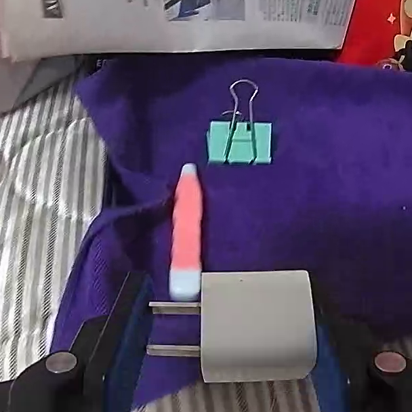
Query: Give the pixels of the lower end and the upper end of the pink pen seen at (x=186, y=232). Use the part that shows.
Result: (x=183, y=301) and (x=190, y=163)
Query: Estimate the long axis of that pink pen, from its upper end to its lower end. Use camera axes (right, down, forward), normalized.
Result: [-0.02, 0.79, -0.62]
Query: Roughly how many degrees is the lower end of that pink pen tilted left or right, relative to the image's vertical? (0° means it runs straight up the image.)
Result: 3 degrees left
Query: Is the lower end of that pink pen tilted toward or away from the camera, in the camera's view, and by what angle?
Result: 35 degrees toward
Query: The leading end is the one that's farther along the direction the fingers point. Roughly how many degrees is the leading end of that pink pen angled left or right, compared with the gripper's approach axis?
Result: 0 degrees
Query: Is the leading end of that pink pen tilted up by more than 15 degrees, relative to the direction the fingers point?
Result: yes
